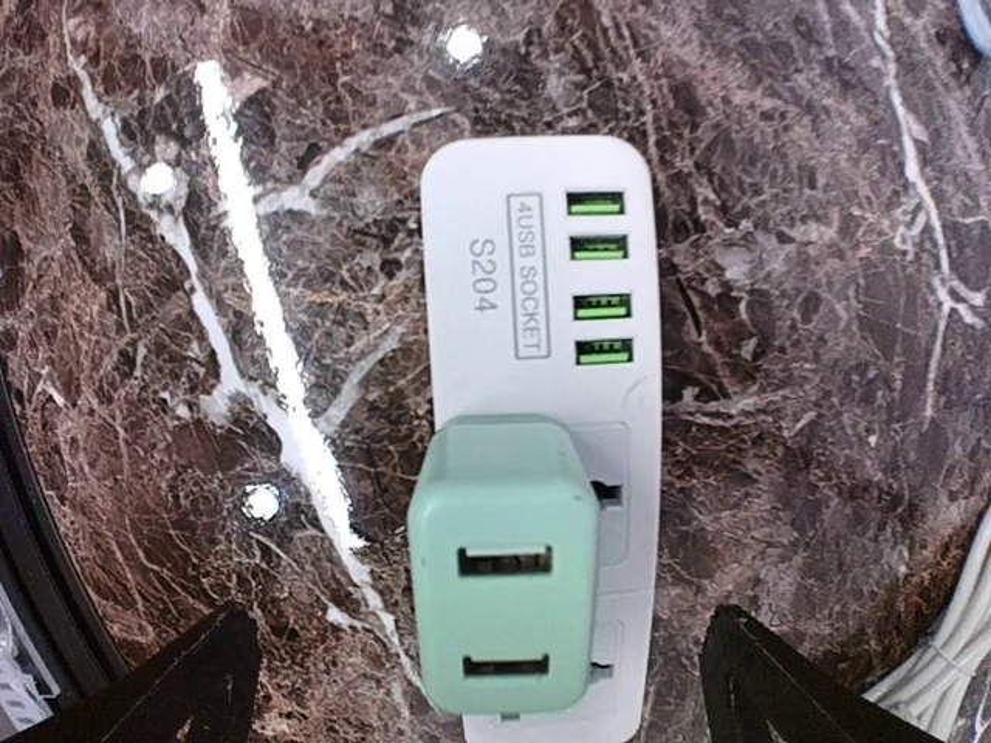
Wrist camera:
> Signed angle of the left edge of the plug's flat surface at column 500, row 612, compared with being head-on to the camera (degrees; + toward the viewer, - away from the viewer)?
0
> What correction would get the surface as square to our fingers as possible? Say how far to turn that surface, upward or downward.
Turn it downward by 18 degrees
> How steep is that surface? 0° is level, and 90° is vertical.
1 degree
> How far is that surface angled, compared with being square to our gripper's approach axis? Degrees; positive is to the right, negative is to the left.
-1
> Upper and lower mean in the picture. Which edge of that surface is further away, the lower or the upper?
The lower edge
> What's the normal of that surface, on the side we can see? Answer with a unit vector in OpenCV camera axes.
x=0.00, y=0.12, z=-0.99
